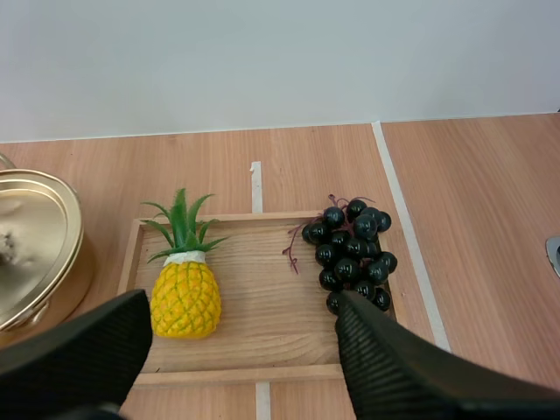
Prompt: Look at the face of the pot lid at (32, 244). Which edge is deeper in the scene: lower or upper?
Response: upper

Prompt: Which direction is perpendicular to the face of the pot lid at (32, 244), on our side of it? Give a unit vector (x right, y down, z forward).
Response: (0.01, -0.59, -0.80)

